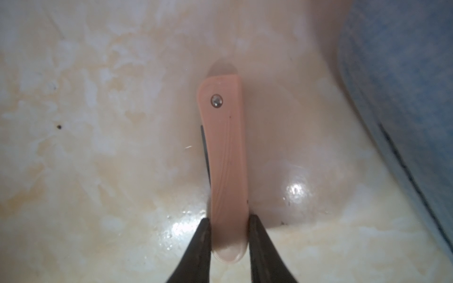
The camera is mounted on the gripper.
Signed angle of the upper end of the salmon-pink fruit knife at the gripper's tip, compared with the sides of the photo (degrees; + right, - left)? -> -5
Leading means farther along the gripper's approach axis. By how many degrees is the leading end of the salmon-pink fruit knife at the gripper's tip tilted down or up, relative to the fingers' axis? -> up by 72°
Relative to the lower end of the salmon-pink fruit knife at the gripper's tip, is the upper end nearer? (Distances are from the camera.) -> yes
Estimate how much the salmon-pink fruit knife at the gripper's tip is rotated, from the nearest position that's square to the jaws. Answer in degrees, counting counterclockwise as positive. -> 5
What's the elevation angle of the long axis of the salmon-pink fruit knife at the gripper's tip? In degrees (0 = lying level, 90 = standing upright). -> 4°
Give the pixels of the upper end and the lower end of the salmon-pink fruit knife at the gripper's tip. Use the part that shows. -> <218, 59> and <234, 262>
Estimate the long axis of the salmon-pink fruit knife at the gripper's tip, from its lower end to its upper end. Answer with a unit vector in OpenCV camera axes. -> x=-0.08, y=-0.98, z=-0.15
